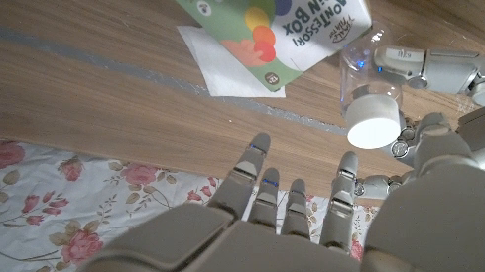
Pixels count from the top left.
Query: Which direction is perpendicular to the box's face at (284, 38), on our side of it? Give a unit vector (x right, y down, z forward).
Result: x=-0.18, y=0.79, z=-0.59
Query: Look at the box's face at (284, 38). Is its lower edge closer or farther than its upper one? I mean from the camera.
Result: farther
